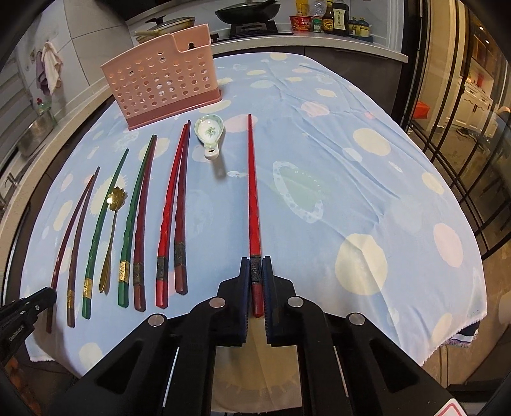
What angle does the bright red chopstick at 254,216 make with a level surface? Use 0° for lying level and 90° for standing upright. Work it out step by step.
Ends: lower 258,317; upper 249,114
Axis, upper to lower (right, down, forward): x=0.04, y=0.79, z=-0.62
Up: x=-0.10, y=-0.58, z=-0.81
Result: 3 degrees

